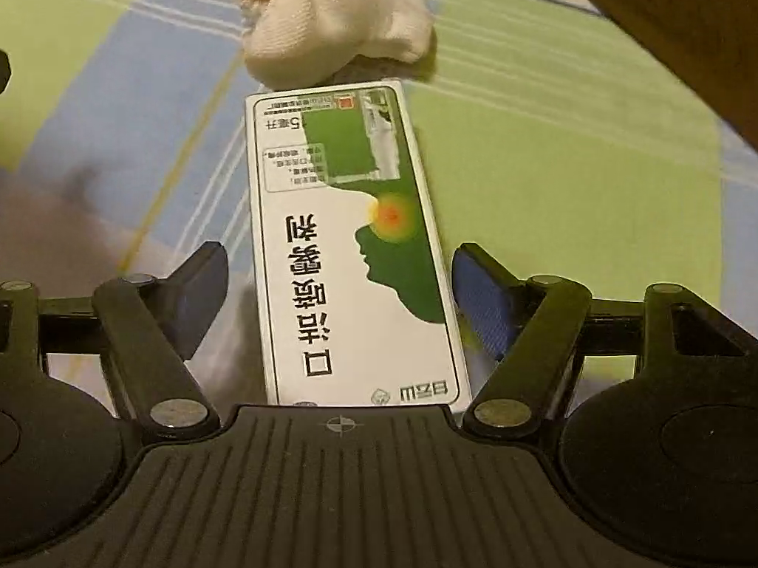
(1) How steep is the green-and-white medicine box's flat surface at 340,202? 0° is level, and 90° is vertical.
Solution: 1°.
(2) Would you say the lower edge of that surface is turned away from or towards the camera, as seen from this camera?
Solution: Towards the camera.
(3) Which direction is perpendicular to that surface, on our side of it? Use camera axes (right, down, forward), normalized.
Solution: (0.05, -0.29, -0.96)
